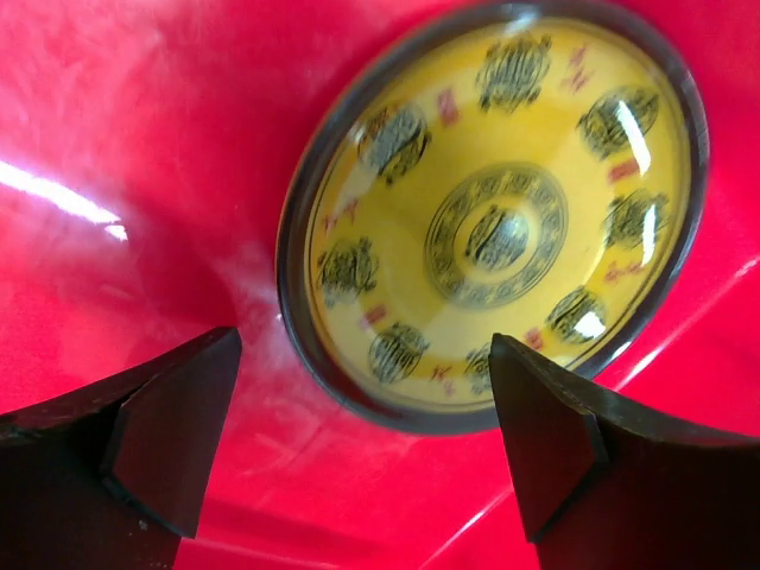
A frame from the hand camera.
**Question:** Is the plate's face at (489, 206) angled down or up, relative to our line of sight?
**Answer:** Down.

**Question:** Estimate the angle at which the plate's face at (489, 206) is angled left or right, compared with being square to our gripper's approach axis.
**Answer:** Right by 17°.

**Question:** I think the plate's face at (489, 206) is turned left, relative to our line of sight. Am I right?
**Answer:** No.

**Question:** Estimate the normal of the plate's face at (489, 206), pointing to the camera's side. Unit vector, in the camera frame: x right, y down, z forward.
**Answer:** [0.27, 0.46, -0.84]

